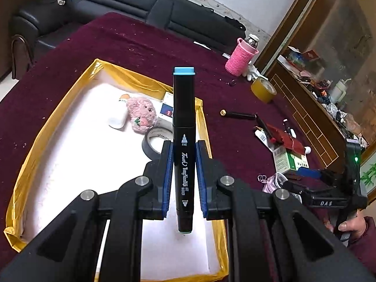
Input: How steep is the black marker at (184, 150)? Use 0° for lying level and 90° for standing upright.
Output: 52 degrees
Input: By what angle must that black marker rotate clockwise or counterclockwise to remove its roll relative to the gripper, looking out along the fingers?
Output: Turn it clockwise by 1 degree
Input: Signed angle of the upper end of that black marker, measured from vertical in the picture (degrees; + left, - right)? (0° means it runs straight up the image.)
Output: 1
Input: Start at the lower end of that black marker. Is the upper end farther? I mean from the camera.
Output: No
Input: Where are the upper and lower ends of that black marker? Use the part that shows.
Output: (183, 66) and (186, 234)
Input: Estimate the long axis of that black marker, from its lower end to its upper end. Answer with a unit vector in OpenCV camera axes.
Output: x=-0.01, y=-0.93, z=-0.38
